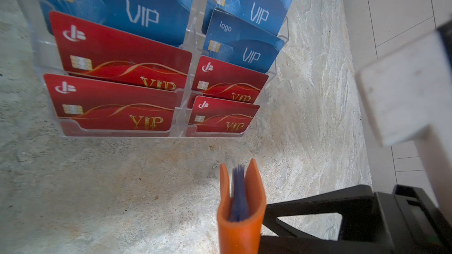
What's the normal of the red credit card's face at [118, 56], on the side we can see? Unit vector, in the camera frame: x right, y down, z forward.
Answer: (0.36, 0.70, -0.62)
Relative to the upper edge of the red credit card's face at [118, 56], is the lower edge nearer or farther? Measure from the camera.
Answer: farther
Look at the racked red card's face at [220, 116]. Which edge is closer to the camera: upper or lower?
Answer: the upper edge
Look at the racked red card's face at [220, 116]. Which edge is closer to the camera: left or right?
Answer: the left edge
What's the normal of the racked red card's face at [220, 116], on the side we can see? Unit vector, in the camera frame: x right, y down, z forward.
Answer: (0.37, 0.69, -0.62)
